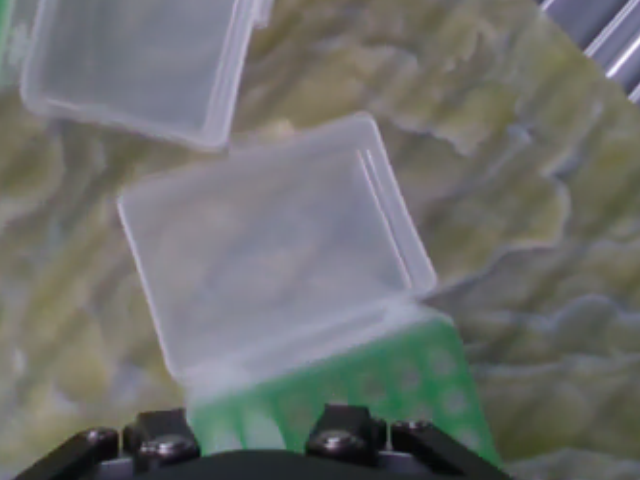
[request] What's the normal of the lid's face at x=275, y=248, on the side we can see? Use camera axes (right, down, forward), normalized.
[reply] (0.20, 0.13, -0.97)
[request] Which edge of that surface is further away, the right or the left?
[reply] Right.
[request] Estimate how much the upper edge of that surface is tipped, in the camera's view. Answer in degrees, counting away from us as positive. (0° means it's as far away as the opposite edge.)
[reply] -8
